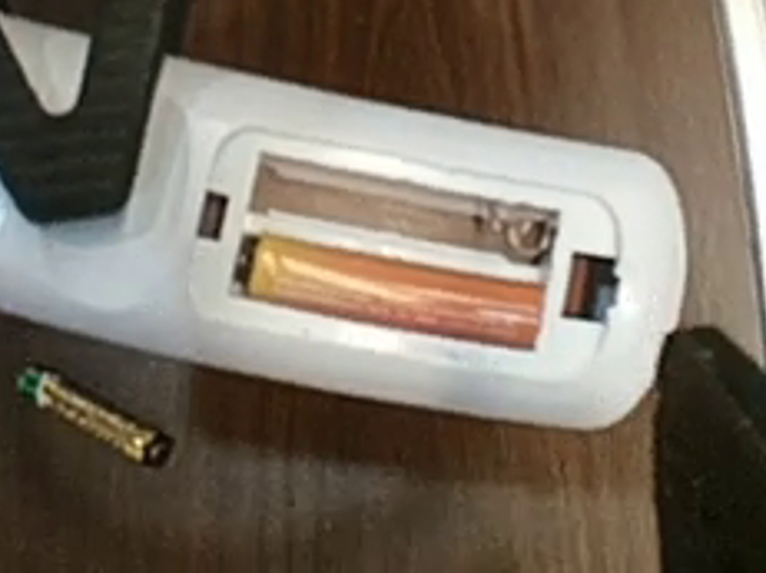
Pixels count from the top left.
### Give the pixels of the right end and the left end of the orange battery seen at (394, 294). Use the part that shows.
(542, 322) and (246, 262)

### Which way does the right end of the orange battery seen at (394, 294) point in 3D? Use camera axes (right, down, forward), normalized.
x=0.97, y=0.21, z=0.09

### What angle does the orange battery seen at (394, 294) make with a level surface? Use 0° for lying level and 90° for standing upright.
17 deg.

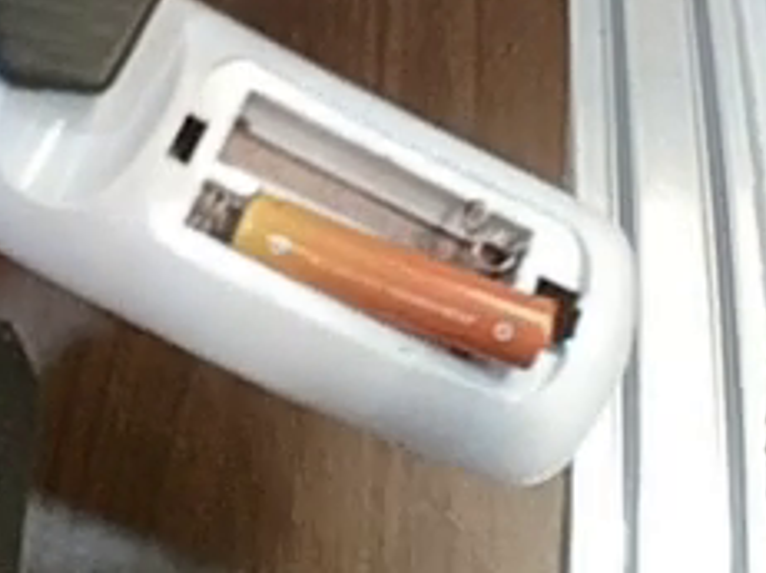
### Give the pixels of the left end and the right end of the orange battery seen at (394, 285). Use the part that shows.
(240, 215) and (551, 350)

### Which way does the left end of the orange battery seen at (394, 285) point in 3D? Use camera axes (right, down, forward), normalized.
x=-0.91, y=-0.41, z=-0.04

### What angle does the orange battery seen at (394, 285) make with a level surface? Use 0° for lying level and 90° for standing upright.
4 deg.

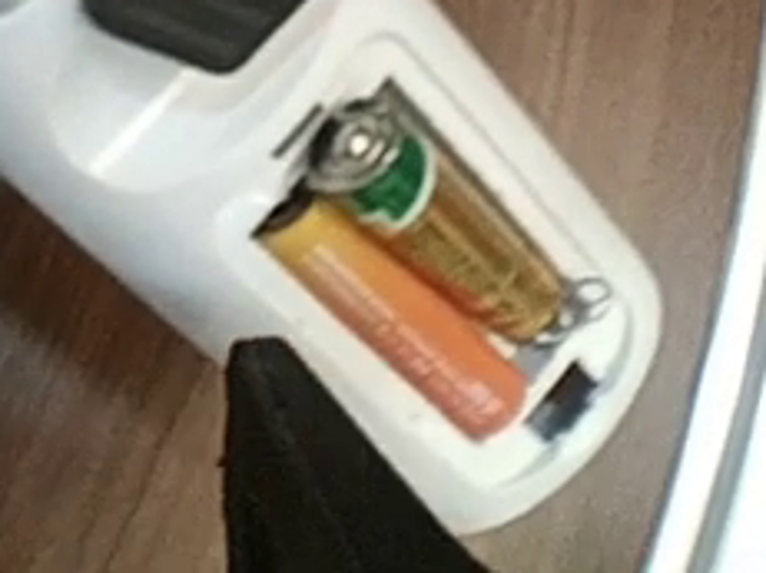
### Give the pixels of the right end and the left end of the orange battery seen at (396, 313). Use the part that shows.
(515, 416) and (279, 210)

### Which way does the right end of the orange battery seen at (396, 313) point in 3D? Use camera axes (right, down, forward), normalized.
x=0.60, y=0.54, z=0.59

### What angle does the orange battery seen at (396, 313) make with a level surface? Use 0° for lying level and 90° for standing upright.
27 deg.

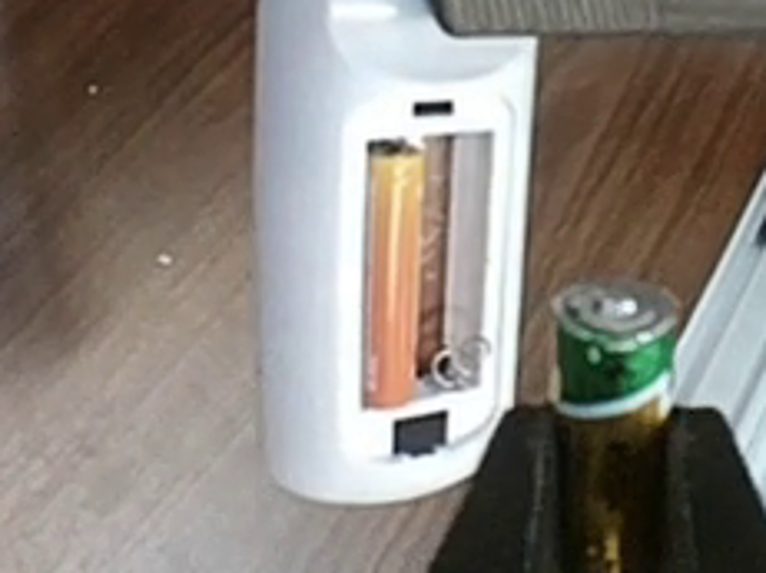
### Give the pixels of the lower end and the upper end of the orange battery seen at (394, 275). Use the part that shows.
(390, 406) and (399, 144)

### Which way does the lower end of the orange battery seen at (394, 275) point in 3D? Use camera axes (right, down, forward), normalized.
x=-0.04, y=0.92, z=0.39

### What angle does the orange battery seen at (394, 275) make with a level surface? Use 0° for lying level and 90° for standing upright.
19 deg.

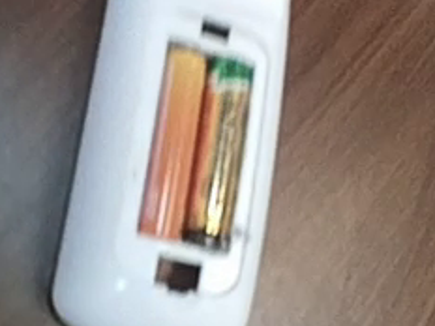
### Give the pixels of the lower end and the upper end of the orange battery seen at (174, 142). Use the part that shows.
(159, 236) and (188, 48)

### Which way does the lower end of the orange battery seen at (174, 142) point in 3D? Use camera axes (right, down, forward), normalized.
x=-0.15, y=0.95, z=-0.27

